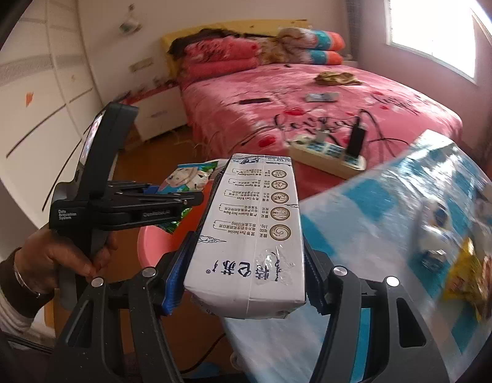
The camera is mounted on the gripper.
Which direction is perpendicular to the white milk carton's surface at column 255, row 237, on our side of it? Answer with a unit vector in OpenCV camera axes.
(0.03, -0.79, -0.61)

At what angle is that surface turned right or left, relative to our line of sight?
4 degrees right

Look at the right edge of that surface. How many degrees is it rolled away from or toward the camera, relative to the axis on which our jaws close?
2 degrees away from the camera

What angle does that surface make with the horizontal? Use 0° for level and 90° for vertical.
13 degrees

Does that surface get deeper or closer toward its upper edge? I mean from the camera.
deeper

